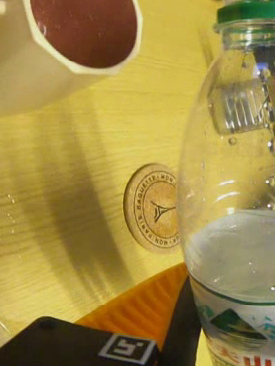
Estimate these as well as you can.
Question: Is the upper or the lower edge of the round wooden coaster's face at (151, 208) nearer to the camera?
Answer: the lower edge

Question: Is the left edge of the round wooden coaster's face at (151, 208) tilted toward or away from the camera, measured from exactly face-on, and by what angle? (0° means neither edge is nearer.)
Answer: 40° toward the camera

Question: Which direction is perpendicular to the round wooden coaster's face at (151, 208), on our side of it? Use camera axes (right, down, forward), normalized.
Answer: [0.61, -0.17, -0.77]

